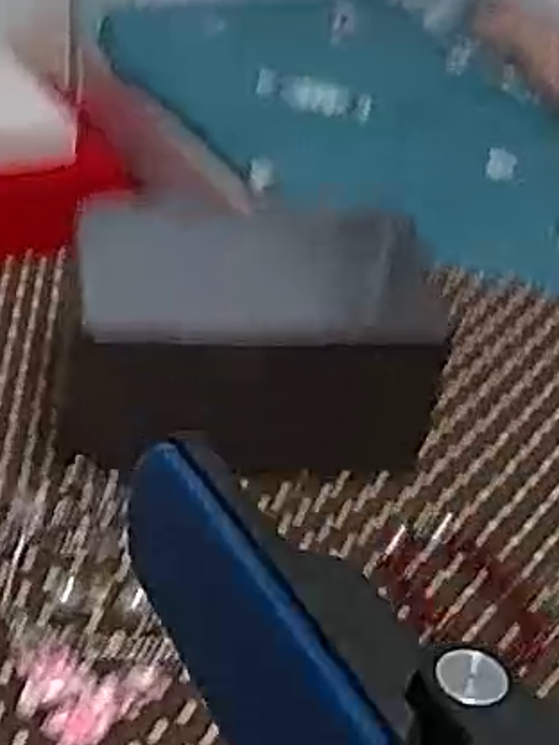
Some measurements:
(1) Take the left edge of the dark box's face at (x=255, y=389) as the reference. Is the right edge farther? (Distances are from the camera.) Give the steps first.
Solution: Normal (right, down, forward): [0.18, 0.59, -0.79]
Result: yes
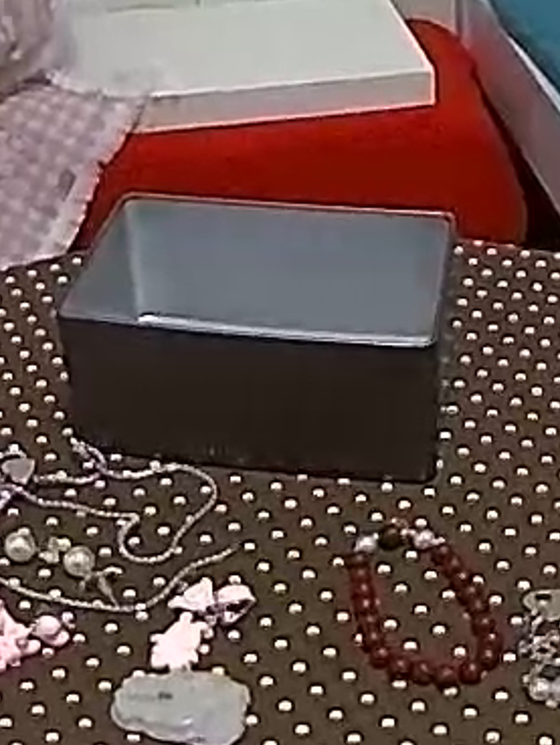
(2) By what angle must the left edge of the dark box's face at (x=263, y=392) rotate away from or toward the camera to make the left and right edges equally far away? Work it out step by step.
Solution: Normal (right, down, forward): [-0.19, 0.61, -0.77]
Result: turn it 15° toward the camera
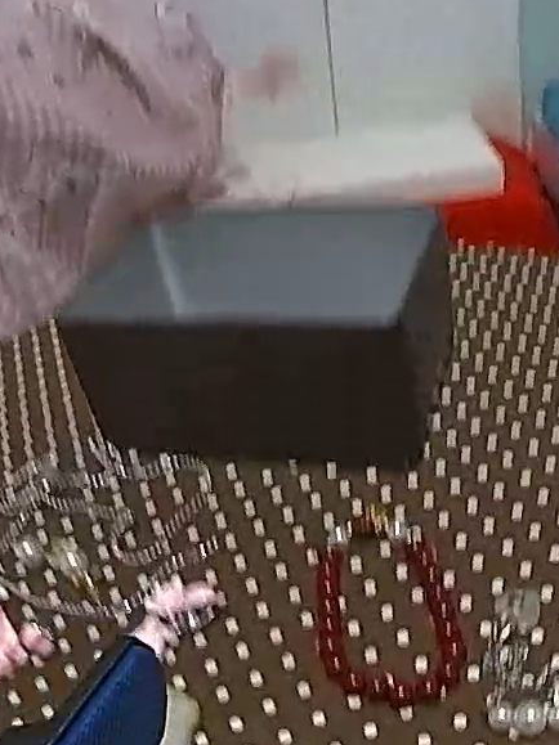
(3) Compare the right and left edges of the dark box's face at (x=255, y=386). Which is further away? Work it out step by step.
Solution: Normal (right, down, forward): [-0.31, 0.60, -0.74]
Result: left
